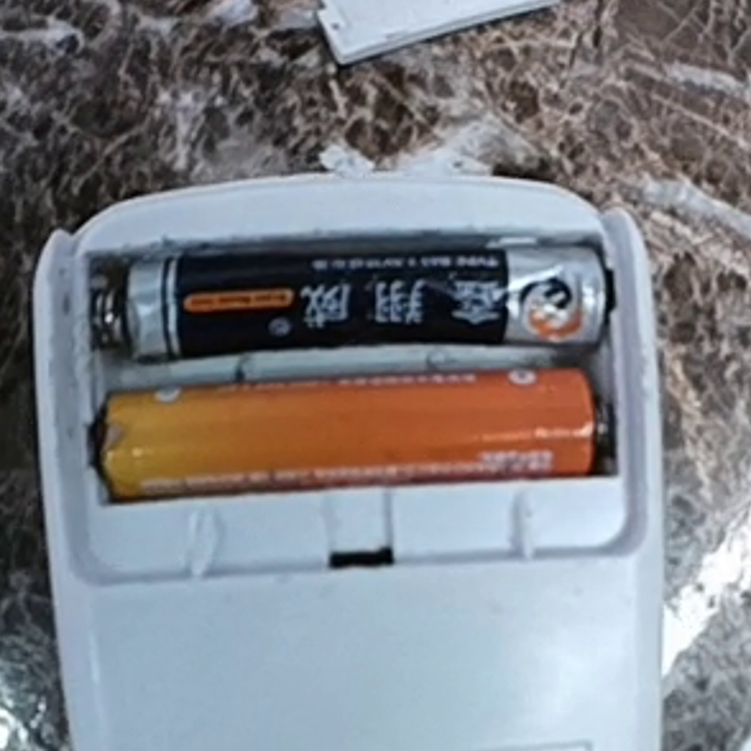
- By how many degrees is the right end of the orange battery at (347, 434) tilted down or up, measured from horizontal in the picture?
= 4° up
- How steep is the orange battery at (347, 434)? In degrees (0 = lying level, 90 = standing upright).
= 0°
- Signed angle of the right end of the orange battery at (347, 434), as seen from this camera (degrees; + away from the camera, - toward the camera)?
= 0
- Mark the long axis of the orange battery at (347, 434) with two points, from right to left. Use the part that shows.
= (596, 421) and (98, 455)
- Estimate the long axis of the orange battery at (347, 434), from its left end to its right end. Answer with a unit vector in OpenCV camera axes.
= [1.00, -0.06, 0.04]
